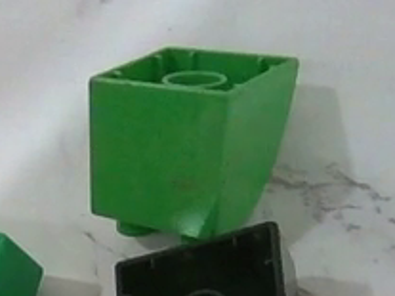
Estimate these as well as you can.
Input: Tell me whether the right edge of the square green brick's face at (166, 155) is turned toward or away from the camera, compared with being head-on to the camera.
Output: Toward
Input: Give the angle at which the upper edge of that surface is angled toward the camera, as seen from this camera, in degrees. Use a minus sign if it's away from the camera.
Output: 18
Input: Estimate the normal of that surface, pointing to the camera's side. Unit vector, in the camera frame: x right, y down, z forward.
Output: (-0.45, 0.27, -0.85)
